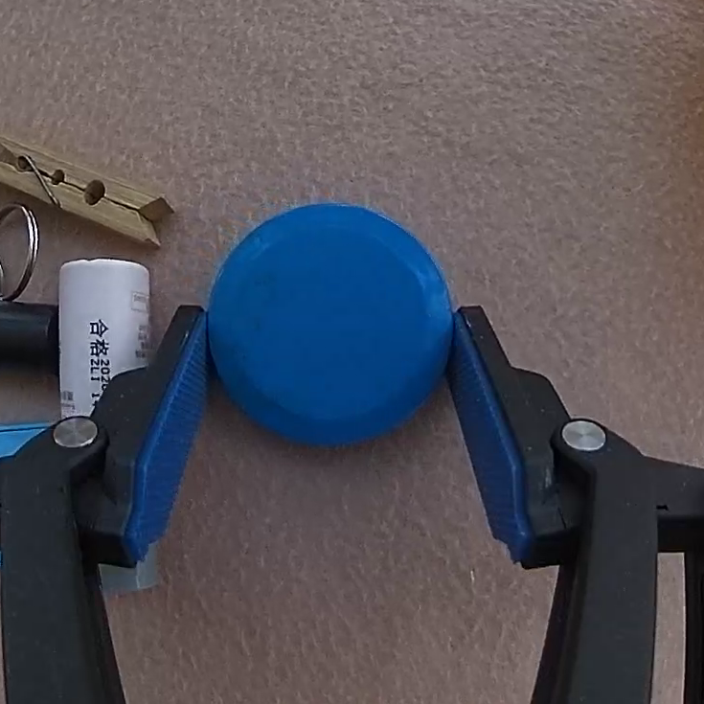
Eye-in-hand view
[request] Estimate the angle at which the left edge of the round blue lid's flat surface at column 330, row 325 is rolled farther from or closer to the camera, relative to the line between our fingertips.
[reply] 3° farther from the camera
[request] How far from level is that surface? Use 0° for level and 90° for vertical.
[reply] 8°
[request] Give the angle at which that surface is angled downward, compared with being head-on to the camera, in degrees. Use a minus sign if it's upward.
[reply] 2
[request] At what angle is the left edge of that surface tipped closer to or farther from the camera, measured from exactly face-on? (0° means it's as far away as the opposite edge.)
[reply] 2° farther from the camera
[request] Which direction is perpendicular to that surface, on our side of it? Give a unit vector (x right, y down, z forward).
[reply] x=-0.01, y=0.08, z=-1.00
